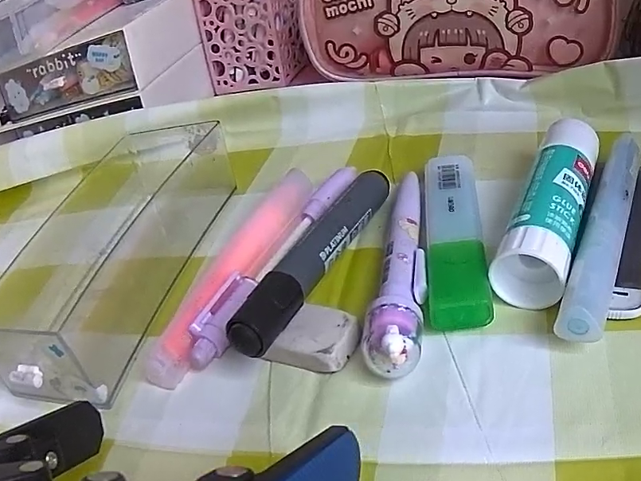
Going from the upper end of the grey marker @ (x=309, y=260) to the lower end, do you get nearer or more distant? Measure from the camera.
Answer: Nearer.
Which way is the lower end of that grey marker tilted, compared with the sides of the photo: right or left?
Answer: Left.
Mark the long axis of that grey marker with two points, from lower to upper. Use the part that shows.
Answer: (x=238, y=350) and (x=383, y=174)
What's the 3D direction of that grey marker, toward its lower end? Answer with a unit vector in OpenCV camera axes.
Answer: (-0.44, 0.51, -0.74)
